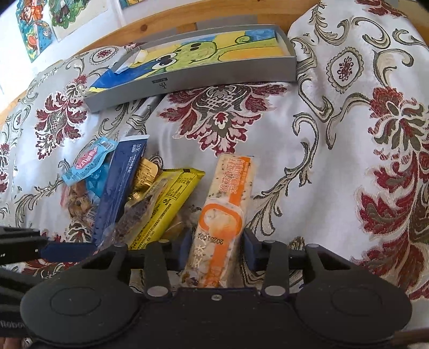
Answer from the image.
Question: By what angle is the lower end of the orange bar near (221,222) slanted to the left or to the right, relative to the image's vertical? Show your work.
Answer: Ends: lower (203,290); upper (238,154)
Result: 15° to the left

